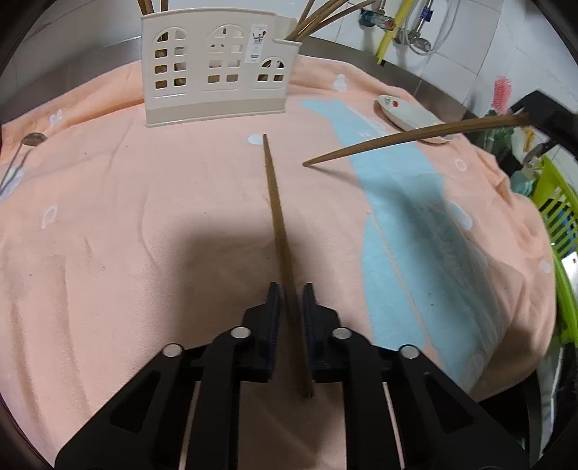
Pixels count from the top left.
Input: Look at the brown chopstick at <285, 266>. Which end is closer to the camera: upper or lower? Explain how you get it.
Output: Ends: upper <265, 134>; lower <308, 397>
Axis, lower to upper (right, down, forward): x=-0.15, y=-0.81, z=0.56
Result: Lower.
